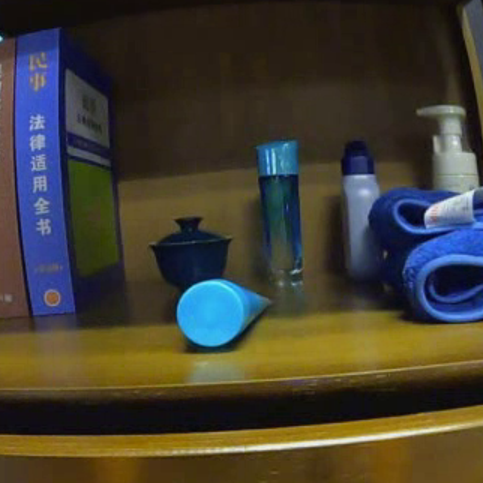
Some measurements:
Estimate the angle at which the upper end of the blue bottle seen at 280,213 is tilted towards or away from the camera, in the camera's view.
7 deg towards the camera
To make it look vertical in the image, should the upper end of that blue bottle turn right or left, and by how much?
Turn it 3 deg right
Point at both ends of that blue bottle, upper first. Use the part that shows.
276,140 and 284,287
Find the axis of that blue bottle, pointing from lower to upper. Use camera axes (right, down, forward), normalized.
[-0.06, -0.98, -0.18]
